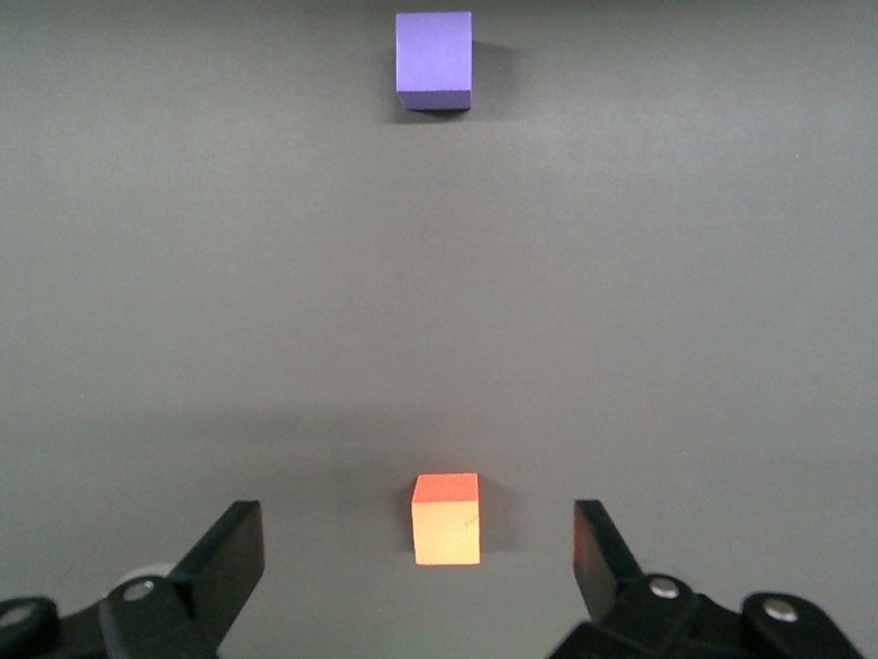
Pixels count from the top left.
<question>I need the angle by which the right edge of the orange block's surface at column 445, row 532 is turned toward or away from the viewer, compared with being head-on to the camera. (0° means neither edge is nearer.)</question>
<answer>2° toward the viewer</answer>
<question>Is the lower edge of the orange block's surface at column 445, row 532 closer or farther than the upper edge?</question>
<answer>farther</answer>
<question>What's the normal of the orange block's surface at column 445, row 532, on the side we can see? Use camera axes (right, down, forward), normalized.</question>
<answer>(-0.04, 0.12, -0.99)</answer>
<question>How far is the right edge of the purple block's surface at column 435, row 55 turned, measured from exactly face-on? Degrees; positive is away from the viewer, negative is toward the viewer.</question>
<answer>-3</answer>
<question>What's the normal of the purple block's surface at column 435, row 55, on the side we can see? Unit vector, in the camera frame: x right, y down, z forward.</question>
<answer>(-0.04, 0.16, -0.99)</answer>
